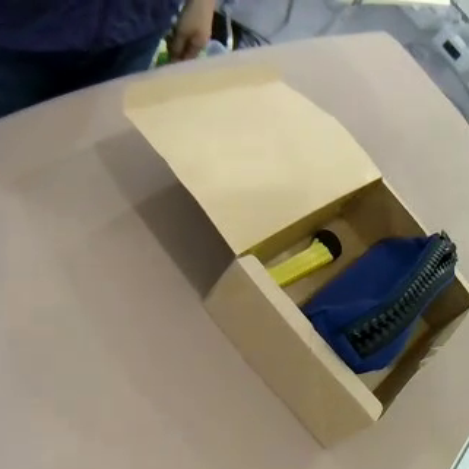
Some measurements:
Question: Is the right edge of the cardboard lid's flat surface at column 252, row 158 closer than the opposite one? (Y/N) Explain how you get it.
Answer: Normal (right, down, forward): x=0.37, y=-0.59, z=-0.71
Result: N

